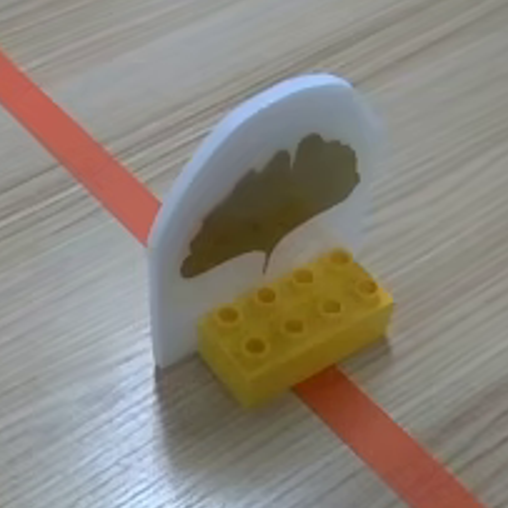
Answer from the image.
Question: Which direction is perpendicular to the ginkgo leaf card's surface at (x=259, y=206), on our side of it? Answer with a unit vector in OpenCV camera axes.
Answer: x=0.55, y=0.57, z=-0.61

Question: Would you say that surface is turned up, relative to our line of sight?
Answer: nope

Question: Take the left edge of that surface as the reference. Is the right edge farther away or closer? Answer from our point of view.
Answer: farther away

